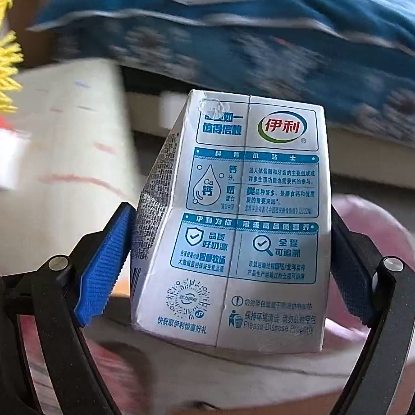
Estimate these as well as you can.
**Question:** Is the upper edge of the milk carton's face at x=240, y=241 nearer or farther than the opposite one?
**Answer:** farther

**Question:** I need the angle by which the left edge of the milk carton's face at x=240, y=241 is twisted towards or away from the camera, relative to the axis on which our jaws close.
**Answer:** away by 4°

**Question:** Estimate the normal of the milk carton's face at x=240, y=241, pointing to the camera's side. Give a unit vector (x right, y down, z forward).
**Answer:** (-0.13, -0.32, -0.94)

